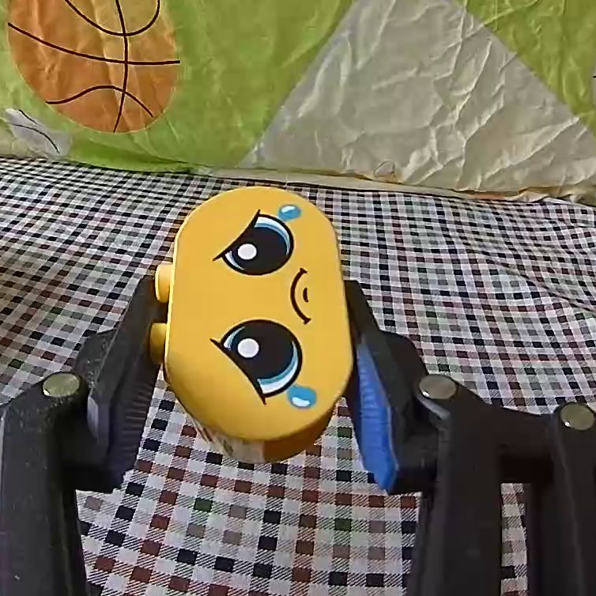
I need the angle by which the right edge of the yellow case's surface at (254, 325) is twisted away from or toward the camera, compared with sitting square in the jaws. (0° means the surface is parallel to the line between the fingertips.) 3 degrees toward
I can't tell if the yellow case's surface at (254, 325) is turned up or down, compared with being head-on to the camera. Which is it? up
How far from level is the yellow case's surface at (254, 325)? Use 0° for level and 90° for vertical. 24 degrees
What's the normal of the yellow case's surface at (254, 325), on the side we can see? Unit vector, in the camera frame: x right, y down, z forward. x=0.04, y=-0.47, z=-0.88
